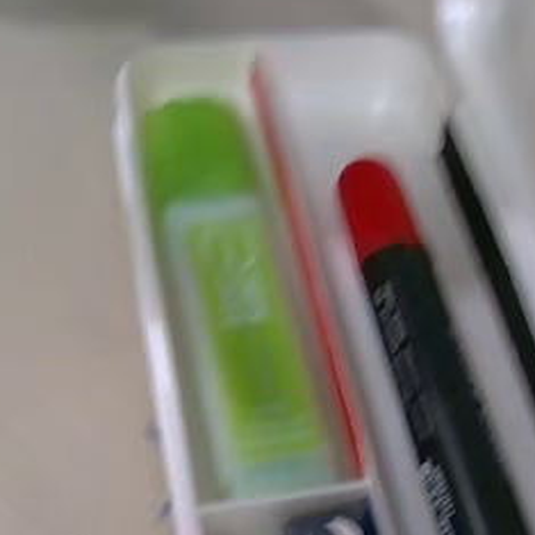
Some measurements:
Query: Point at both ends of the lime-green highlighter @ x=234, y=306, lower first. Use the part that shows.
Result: x=285, y=495 and x=179, y=100
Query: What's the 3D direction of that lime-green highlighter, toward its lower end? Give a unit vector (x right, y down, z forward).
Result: x=0.23, y=0.78, z=-0.58
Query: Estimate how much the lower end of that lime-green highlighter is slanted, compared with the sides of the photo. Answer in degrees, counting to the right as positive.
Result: 15
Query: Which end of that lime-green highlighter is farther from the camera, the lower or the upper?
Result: upper
